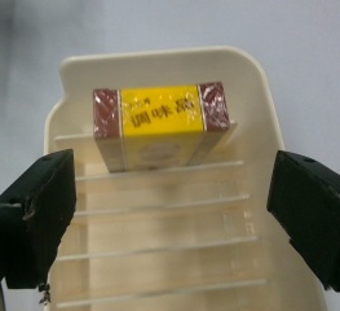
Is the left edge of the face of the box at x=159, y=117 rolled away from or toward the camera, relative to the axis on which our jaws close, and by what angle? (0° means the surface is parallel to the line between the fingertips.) 1 degree toward the camera
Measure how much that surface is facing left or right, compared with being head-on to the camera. 5 degrees right
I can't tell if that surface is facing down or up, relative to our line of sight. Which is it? up
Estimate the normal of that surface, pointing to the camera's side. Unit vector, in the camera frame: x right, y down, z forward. x=0.12, y=-0.26, z=-0.96
